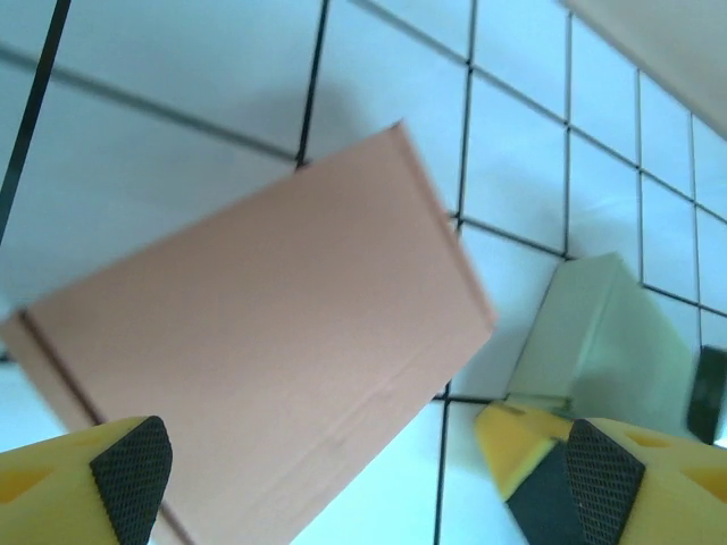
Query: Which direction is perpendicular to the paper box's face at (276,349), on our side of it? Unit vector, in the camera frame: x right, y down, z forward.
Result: (0.51, -0.12, -0.85)
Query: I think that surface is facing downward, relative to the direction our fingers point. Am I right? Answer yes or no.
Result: no
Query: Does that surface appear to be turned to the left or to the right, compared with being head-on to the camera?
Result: right
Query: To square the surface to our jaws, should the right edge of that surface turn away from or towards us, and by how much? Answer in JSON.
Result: {"turn": "towards", "degrees": 31}
